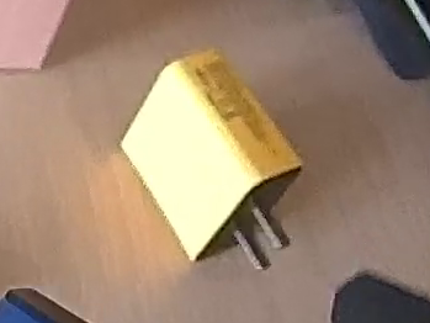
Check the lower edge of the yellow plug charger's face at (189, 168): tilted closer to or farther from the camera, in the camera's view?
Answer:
farther from the camera
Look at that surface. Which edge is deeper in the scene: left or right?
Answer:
the left edge
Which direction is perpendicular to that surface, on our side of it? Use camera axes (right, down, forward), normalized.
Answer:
x=-0.72, y=0.22, z=-0.66
